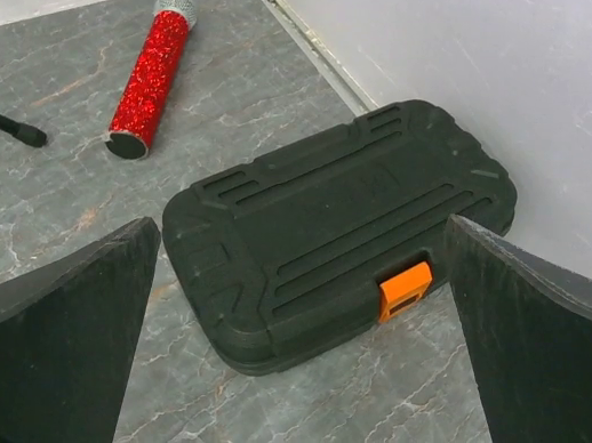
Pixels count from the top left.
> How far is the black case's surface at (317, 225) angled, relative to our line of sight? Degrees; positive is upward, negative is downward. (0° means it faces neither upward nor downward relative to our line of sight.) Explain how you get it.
Normal (right, down, forward): x=0.00, y=-0.57, z=-0.82
Result: 34
